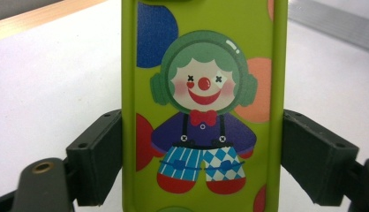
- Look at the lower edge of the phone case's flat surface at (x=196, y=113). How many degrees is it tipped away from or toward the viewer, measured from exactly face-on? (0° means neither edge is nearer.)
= away from the viewer by 7°
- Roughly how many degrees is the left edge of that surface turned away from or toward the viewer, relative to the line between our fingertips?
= 0°
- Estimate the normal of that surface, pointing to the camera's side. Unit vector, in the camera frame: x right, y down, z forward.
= [0.00, 0.08, -1.00]
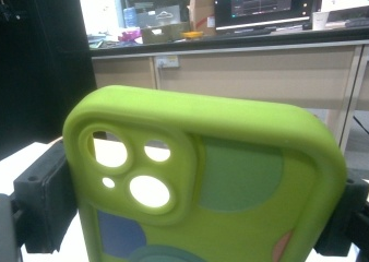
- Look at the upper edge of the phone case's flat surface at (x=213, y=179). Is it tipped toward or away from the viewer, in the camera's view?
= toward the viewer
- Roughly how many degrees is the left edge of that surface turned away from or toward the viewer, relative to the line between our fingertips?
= away from the viewer by 14°
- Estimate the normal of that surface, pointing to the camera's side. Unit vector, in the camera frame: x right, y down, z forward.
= [-0.12, 0.43, -0.90]
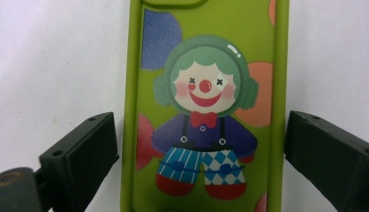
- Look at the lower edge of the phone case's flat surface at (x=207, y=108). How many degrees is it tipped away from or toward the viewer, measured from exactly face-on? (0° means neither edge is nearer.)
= 0°
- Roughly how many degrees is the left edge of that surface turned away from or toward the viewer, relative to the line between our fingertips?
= away from the viewer by 4°
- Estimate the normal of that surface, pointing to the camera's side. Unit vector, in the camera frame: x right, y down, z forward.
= [-0.07, -0.02, -1.00]
